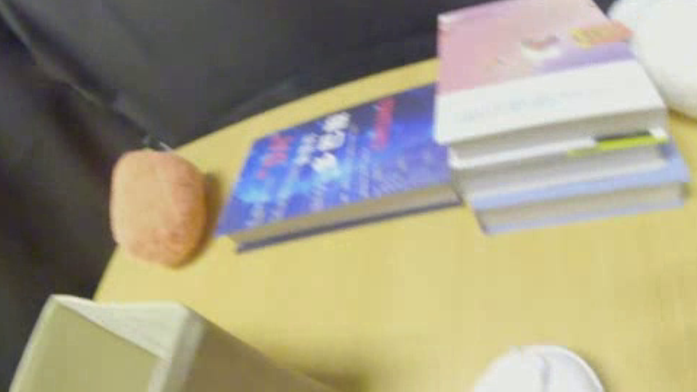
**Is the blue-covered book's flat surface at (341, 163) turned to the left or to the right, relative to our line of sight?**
To the left.

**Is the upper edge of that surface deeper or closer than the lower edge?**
Deeper.

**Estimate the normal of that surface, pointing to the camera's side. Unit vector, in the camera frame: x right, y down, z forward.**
[-0.48, -0.64, -0.60]

